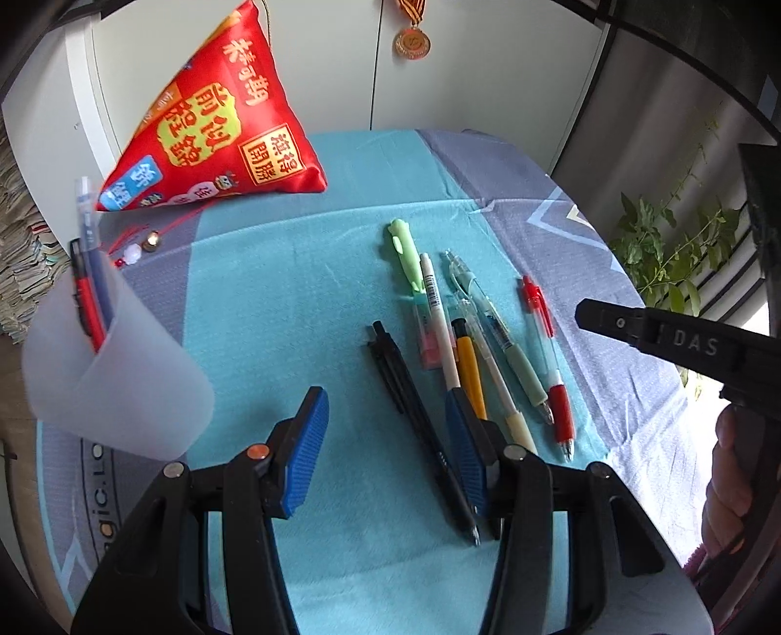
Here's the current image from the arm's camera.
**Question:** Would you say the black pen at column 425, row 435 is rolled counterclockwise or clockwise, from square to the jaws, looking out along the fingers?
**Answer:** CCW

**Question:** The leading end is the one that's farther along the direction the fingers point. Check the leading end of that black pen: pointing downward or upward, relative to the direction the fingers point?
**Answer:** Up

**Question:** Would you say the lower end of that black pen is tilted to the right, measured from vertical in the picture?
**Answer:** Yes

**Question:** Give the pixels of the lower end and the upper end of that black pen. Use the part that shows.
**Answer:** column 479, row 544 and column 372, row 322

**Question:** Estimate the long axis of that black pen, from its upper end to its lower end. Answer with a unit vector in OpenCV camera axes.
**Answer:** x=0.40, y=0.82, z=-0.42

